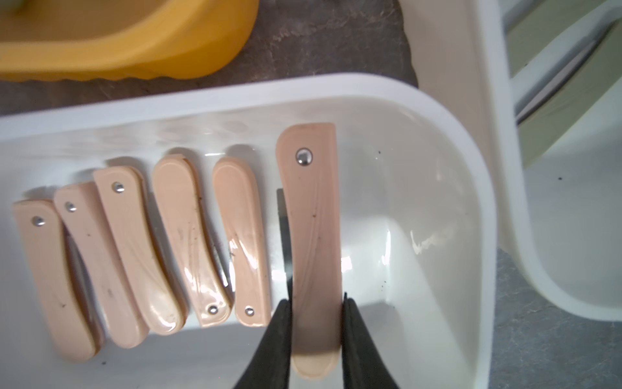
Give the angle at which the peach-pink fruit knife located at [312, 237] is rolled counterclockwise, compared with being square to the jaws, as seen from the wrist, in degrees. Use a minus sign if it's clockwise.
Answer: 5
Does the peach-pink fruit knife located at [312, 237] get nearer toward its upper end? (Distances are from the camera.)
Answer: Yes
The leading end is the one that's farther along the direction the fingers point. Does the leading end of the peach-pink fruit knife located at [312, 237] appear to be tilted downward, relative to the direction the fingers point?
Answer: No
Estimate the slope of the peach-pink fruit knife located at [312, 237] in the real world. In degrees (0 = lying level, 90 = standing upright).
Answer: 6 degrees
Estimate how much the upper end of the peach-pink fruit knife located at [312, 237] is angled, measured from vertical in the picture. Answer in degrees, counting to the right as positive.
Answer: -4
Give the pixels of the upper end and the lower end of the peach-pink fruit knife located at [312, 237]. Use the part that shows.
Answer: [304, 123] and [322, 378]
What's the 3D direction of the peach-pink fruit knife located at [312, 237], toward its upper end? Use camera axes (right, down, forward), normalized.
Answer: [-0.07, -0.99, -0.13]
